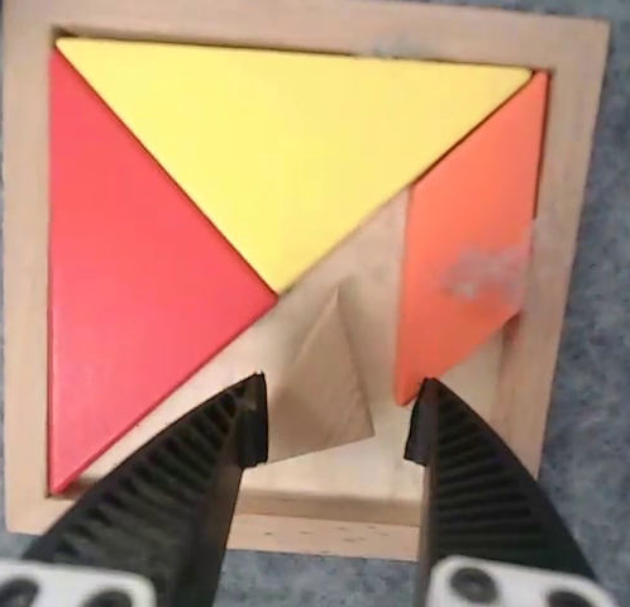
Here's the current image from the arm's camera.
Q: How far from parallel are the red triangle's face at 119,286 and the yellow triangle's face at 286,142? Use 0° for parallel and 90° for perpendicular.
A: 1 degree
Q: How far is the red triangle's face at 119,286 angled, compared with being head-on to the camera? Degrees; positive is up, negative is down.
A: -9
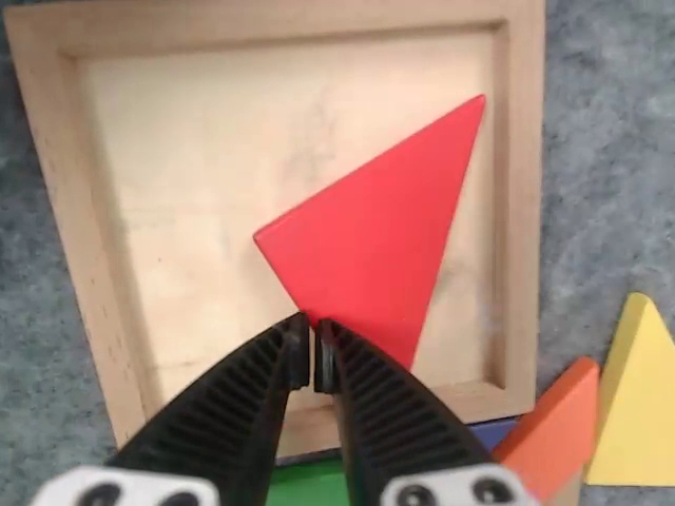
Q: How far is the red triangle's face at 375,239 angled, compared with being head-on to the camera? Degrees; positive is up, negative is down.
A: -13
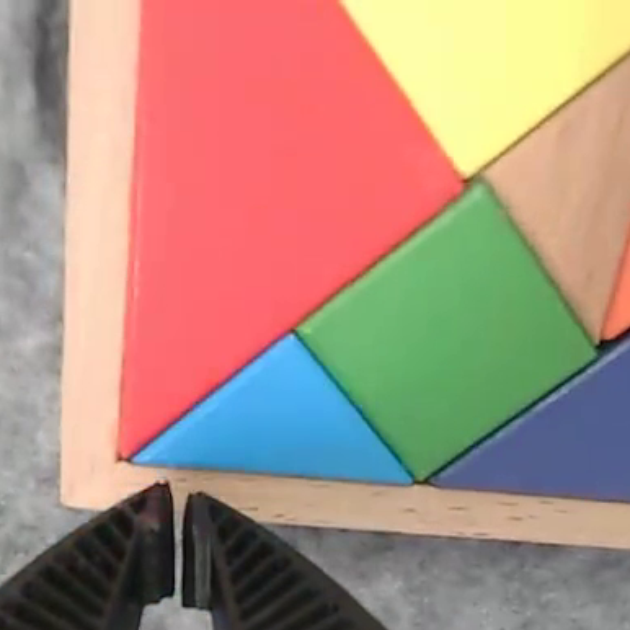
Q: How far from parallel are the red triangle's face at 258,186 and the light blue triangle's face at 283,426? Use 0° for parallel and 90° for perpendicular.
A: 2 degrees
